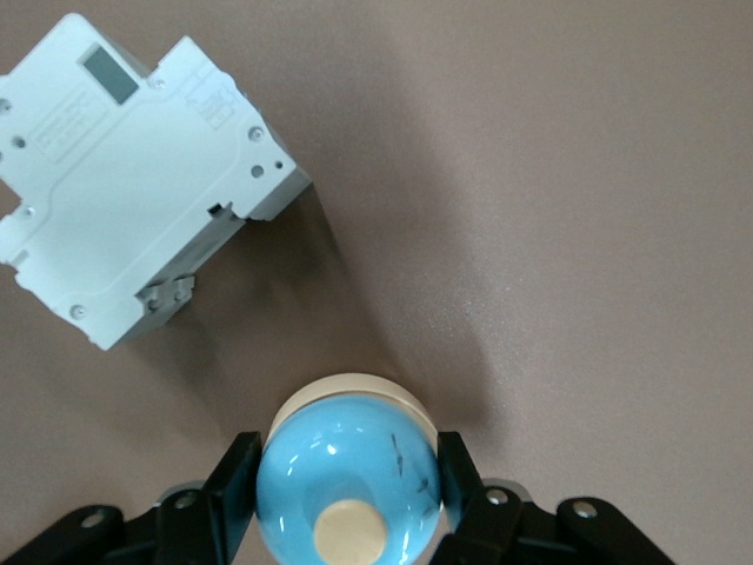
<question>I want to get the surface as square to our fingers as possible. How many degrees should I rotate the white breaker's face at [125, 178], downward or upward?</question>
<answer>0 degrees</answer>
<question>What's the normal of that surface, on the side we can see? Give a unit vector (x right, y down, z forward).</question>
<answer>[0.02, 0.10, -0.99]</answer>
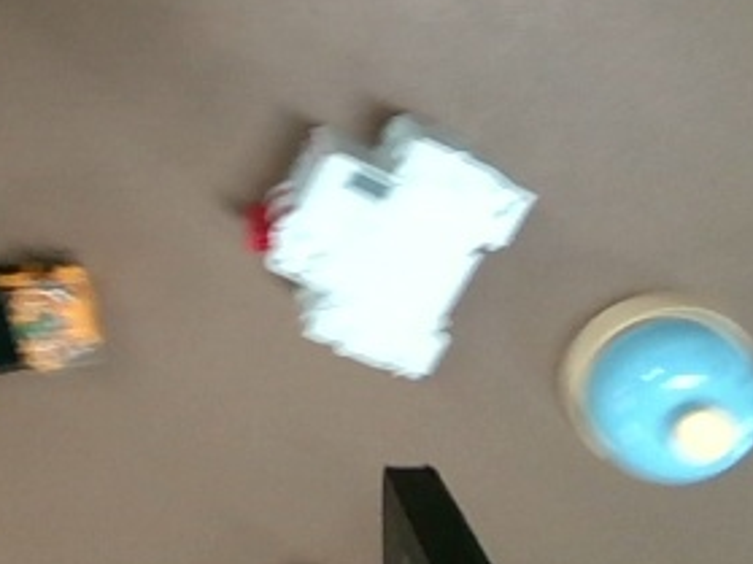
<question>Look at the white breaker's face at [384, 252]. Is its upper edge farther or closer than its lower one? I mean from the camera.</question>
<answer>Closer</answer>
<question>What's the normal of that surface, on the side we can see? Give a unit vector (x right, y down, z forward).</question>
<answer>[0.15, 0.39, -0.91]</answer>
